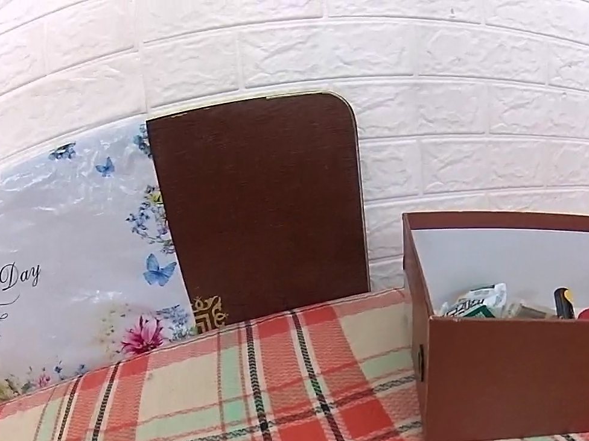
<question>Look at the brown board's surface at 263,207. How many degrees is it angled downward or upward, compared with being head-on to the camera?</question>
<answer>8° downward</answer>
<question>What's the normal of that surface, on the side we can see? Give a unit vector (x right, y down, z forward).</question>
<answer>x=0.17, y=0.17, z=-0.97</answer>
